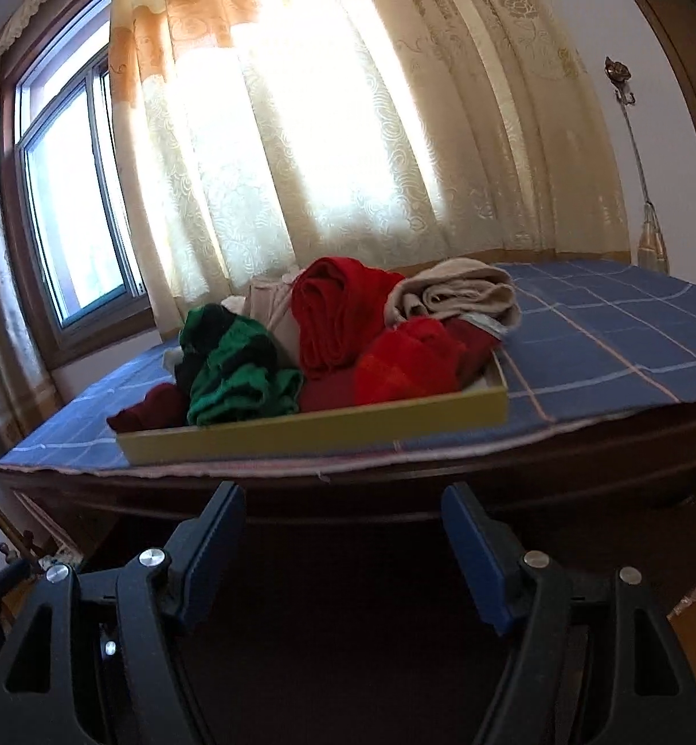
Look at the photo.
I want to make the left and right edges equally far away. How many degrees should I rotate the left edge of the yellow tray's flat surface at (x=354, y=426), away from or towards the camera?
Turn it 10 degrees towards the camera

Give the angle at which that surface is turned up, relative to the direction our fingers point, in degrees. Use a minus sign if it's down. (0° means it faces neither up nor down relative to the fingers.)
-13

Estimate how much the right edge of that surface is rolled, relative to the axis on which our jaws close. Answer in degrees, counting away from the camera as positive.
-10

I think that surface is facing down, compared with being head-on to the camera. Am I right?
Yes

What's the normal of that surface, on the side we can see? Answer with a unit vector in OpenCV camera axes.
(-0.16, 0.40, -0.90)

